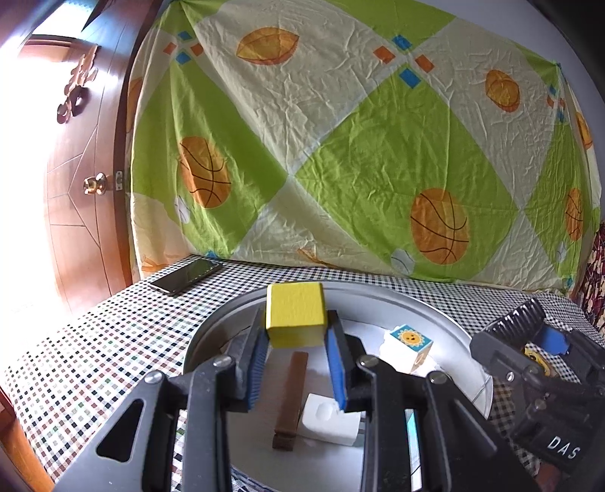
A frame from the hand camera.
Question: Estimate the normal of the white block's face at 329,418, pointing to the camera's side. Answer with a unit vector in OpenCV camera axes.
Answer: (0.07, -0.95, -0.30)

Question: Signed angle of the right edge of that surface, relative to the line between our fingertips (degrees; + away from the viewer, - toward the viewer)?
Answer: 3

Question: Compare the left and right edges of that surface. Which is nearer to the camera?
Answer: the left edge

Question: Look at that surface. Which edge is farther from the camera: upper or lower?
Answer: the upper edge

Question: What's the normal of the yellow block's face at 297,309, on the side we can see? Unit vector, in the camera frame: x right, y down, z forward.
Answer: (-0.02, -0.65, -0.76)

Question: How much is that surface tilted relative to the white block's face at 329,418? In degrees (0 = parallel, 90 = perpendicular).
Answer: 32 deg

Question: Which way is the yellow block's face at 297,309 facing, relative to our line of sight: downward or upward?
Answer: upward

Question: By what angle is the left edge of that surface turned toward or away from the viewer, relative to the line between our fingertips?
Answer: 3 deg away from the viewer

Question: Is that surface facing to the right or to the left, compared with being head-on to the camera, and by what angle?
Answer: 2 deg to the left

